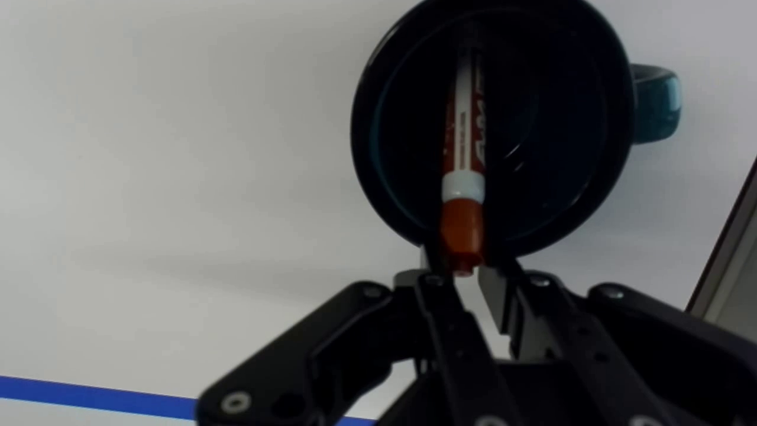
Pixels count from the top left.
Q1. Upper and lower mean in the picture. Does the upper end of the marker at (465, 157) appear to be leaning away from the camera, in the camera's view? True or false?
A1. true

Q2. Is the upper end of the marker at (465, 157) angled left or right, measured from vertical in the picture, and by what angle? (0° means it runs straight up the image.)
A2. 2° right

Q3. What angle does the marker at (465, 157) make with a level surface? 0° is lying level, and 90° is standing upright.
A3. 42°

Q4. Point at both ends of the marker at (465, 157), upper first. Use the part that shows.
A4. (470, 28) and (460, 276)

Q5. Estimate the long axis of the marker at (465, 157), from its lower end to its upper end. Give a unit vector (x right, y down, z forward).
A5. x=0.10, y=-0.94, z=0.31

